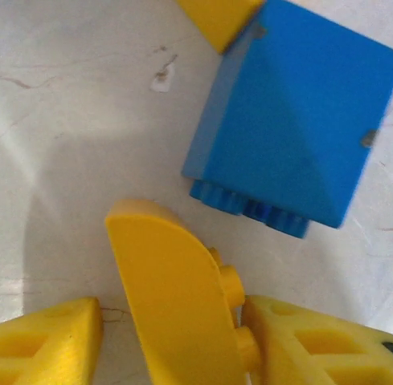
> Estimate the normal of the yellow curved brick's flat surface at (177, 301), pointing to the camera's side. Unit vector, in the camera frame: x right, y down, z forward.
[0.05, 0.14, -0.99]
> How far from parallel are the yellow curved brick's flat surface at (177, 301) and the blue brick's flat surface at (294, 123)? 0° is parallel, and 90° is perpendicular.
8 degrees.
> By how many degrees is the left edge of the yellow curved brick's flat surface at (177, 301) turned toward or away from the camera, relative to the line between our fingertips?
Away from the camera by 3 degrees.
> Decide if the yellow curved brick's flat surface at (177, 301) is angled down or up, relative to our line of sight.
Down.
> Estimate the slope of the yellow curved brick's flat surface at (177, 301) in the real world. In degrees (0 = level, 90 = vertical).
9 degrees.
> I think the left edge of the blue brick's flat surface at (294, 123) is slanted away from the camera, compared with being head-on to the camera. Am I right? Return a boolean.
False
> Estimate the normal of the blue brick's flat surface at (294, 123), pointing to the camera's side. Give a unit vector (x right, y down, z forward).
[0.18, 0.07, -0.98]
